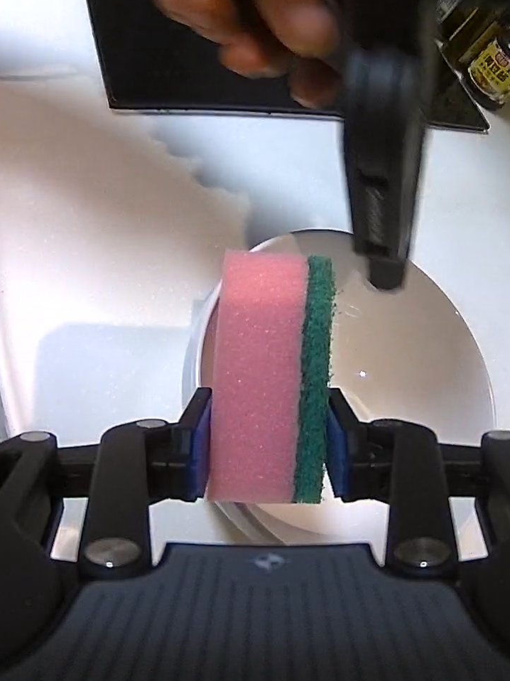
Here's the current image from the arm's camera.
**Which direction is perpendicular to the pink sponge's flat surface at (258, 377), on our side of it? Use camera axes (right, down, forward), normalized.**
(-0.09, -0.07, -0.99)

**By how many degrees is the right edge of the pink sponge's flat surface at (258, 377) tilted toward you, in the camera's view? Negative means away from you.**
5

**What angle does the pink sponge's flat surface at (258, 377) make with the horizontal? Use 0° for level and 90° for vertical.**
34 deg

